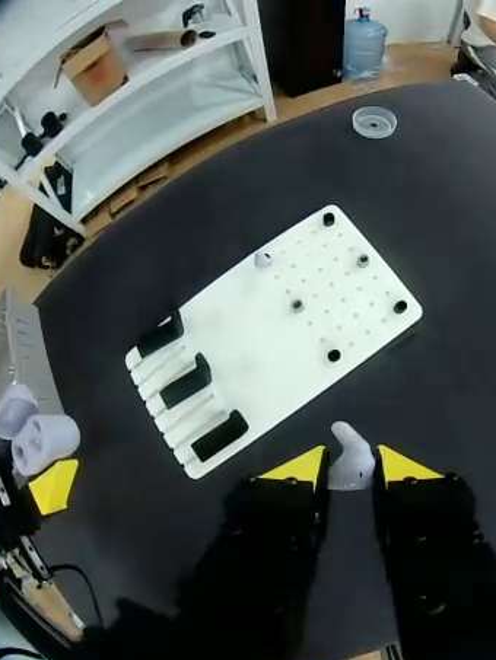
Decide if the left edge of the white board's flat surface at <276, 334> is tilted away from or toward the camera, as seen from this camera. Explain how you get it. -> Normal (right, down, forward): [-0.27, -0.20, -0.94]
Result: away
